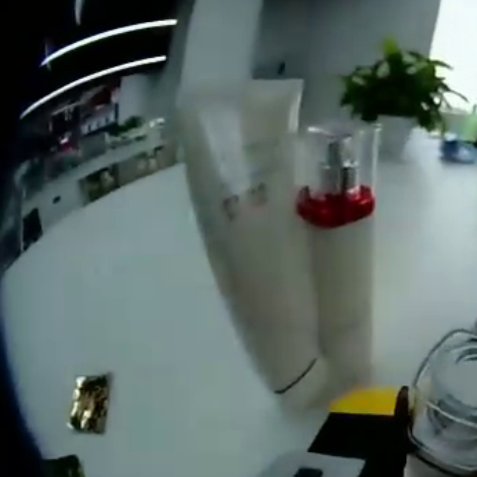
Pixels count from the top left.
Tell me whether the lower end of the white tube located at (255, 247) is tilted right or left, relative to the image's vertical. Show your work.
Ends: lower (303, 406); upper (248, 81)
Result: Right.
